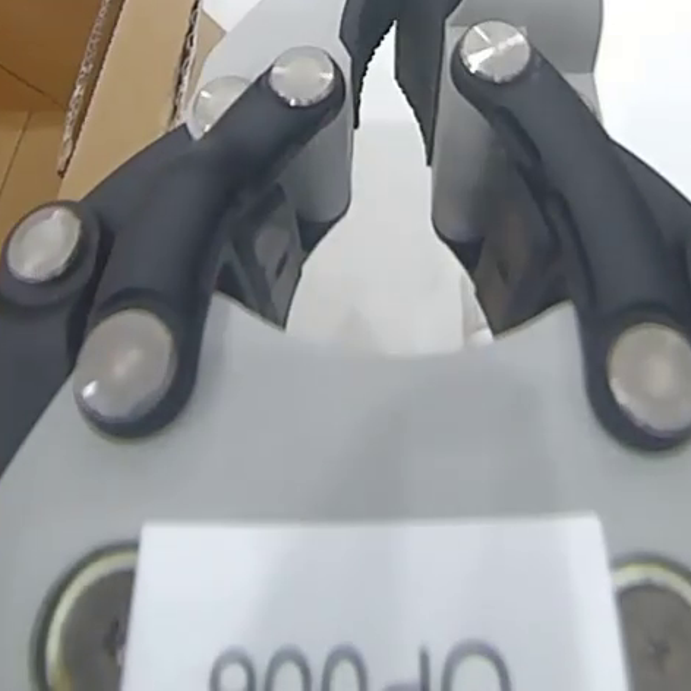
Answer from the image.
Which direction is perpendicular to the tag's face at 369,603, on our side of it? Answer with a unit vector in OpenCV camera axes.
[-0.05, -0.42, -0.90]
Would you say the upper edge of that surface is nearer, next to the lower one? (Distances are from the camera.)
No
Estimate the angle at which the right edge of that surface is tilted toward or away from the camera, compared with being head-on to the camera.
2° toward the camera
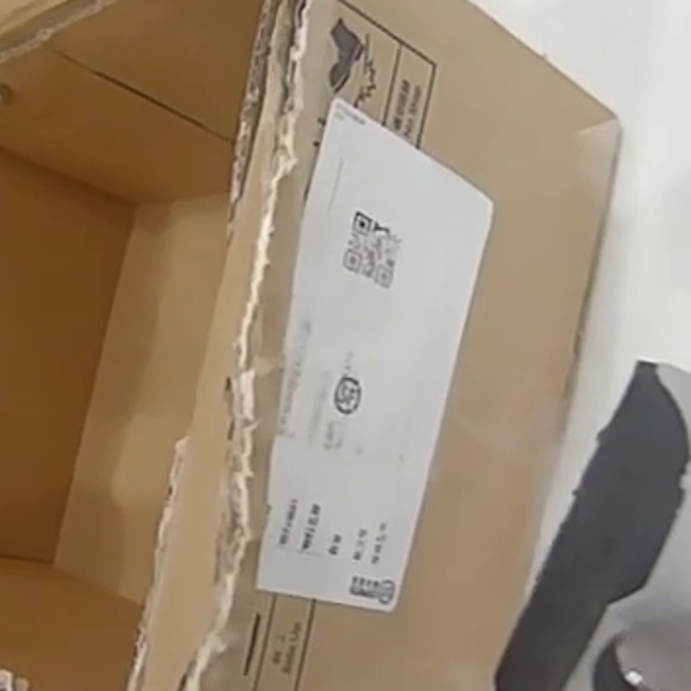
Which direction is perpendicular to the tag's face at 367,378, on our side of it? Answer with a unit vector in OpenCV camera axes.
[0.73, 0.07, -0.68]
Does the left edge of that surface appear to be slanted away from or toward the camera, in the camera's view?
Toward the camera
